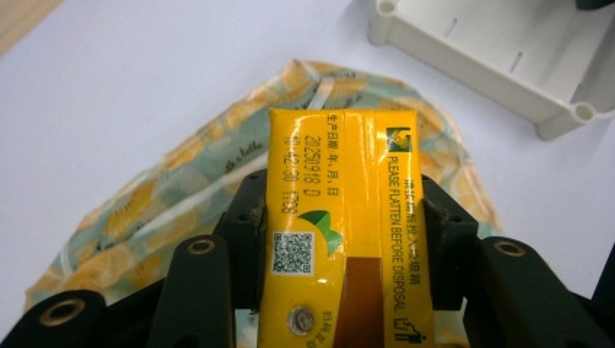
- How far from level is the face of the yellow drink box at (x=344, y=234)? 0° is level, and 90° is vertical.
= 2 degrees
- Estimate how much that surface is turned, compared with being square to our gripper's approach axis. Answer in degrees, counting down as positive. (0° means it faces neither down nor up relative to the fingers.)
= -35
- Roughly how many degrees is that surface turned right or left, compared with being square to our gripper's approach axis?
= 1 degree right
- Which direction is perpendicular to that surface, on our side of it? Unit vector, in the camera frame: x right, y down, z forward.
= x=0.01, y=-0.30, z=-0.95
